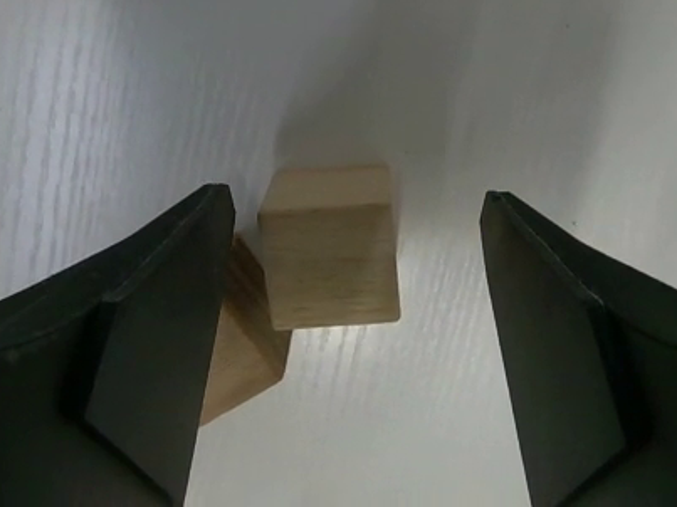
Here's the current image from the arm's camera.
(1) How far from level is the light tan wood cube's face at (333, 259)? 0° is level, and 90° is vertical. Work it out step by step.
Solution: Normal (right, down, forward): x=-0.05, y=0.45, z=-0.89
Up: x=-0.04, y=0.43, z=-0.90
Result: 1°
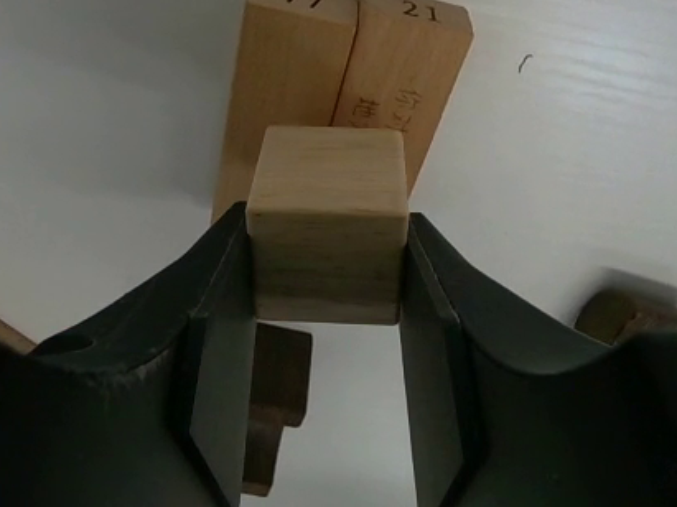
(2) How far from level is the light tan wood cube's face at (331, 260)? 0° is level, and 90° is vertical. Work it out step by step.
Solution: Normal (right, down, forward): x=-0.06, y=0.62, z=-0.78
Up: x=-0.04, y=0.73, z=-0.69
Result: 8°
